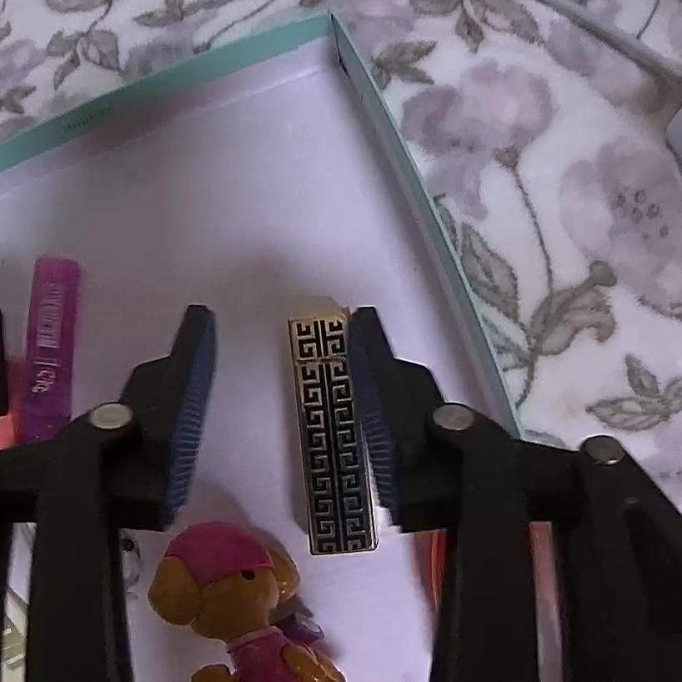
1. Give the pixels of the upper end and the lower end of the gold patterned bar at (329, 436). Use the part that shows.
(313, 314) and (344, 555)
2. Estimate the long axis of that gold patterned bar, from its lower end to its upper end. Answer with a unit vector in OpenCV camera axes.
[-0.15, -0.98, 0.15]
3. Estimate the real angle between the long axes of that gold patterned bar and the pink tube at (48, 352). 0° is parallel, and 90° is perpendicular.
5 degrees
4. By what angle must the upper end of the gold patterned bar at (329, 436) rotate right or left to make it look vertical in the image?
turn it 7 degrees right
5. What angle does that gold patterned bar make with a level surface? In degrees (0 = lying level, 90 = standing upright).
1 degree
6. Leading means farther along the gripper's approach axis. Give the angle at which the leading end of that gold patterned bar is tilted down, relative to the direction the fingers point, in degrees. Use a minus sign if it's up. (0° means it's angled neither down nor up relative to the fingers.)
-48
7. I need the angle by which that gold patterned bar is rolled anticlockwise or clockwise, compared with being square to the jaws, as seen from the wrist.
8 degrees anticlockwise
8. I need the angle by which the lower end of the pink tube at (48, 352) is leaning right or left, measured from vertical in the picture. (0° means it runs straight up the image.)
5 degrees left
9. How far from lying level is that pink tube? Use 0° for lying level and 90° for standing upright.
1 degree
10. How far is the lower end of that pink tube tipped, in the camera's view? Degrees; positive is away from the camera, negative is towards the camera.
-8
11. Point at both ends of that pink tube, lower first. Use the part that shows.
(44, 447) and (59, 257)
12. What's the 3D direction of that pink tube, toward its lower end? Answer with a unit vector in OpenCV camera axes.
[0.06, 0.98, -0.17]
